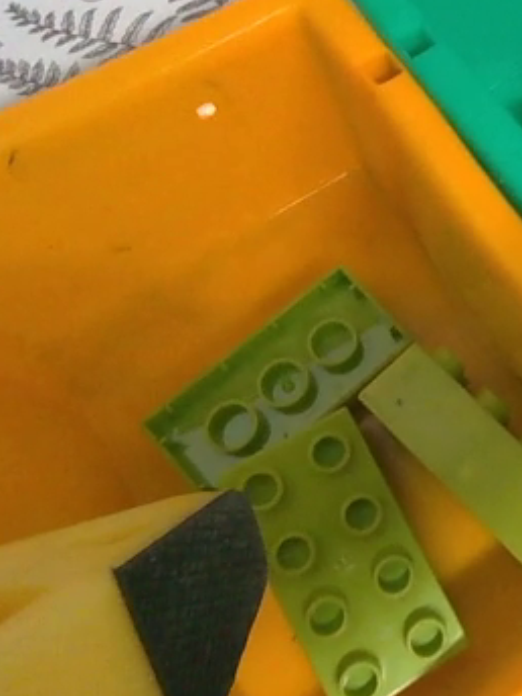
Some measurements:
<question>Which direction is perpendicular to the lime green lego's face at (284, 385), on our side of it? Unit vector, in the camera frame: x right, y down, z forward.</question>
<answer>(-0.27, -0.25, -0.93)</answer>
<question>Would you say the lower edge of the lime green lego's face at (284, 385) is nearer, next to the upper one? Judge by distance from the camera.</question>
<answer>Yep.</answer>
